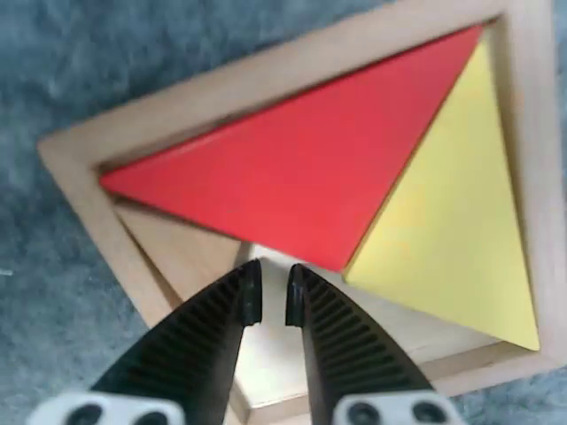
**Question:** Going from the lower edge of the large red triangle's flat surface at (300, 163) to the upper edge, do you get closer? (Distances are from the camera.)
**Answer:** Yep

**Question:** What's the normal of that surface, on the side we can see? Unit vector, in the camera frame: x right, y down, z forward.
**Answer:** x=-0.01, y=0.39, z=-0.92

